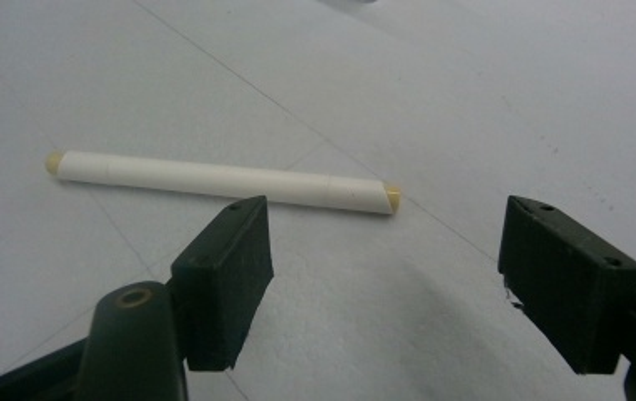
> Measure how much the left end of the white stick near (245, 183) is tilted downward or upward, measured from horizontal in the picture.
6° up.
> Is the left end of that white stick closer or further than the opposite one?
Further.
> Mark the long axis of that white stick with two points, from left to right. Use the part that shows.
(45, 162) and (399, 199)
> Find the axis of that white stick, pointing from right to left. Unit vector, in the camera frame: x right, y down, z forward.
x=-0.98, y=-0.10, z=0.14
